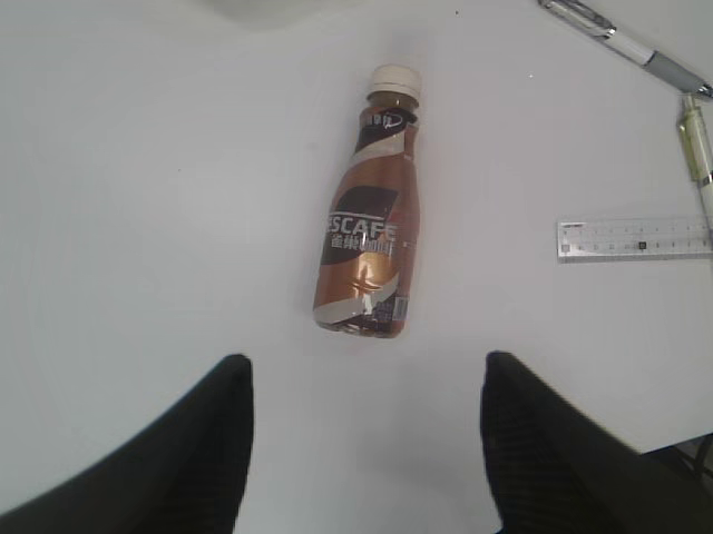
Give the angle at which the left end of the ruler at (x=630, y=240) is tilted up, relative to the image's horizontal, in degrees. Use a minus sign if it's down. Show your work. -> Ends: left (x=557, y=244); right (x=711, y=236)
Result: -3
